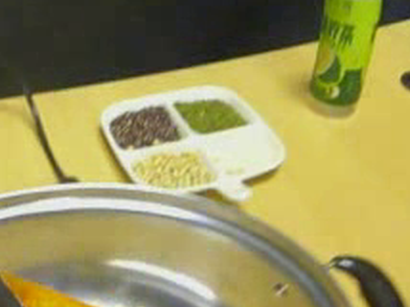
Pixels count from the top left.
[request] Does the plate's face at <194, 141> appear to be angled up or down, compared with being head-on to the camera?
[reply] up
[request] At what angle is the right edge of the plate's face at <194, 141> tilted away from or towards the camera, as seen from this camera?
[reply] away from the camera by 8 degrees
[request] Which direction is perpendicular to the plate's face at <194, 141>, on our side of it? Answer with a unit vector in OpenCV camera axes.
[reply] [0.10, -0.76, -0.64]
